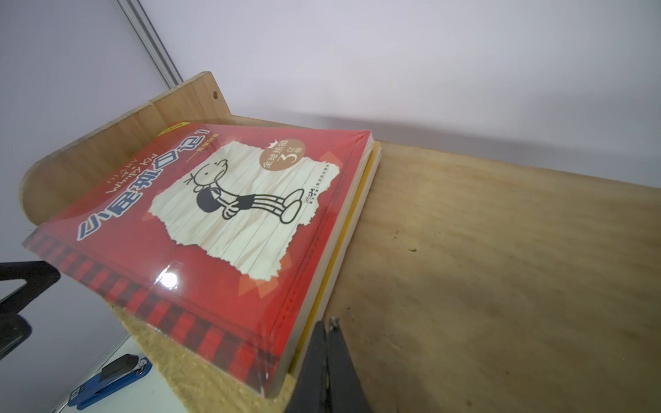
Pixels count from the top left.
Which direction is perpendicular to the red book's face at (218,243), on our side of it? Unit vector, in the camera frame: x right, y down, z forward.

x=-0.17, y=-0.67, z=-0.72

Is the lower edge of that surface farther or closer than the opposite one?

closer

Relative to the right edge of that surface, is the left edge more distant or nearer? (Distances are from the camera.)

more distant

